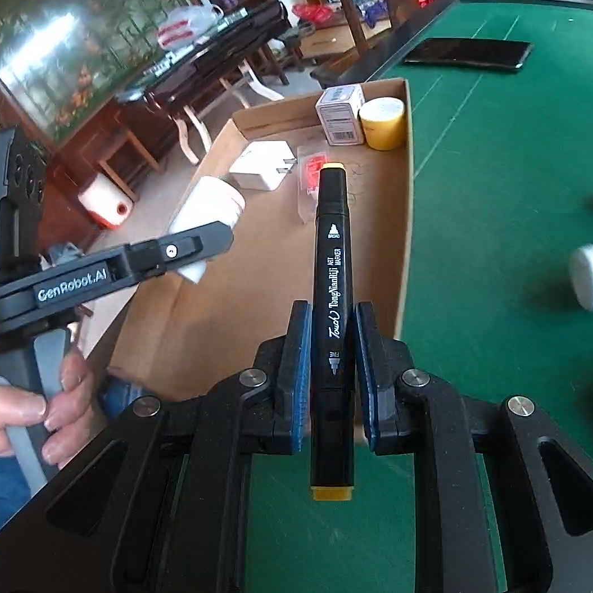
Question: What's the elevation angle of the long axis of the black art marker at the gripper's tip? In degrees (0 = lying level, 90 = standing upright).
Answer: 1°

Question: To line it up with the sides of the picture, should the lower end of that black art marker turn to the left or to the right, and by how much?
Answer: 0°

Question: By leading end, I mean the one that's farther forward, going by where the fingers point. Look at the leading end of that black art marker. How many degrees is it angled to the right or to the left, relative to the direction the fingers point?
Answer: 0°

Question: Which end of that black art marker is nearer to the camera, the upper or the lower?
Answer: lower

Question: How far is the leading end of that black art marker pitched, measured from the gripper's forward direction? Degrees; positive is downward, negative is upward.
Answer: -35

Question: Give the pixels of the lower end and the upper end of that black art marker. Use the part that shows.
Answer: (333, 501) and (332, 163)

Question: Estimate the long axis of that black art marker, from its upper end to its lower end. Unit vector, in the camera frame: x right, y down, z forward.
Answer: [-0.06, 0.87, -0.49]

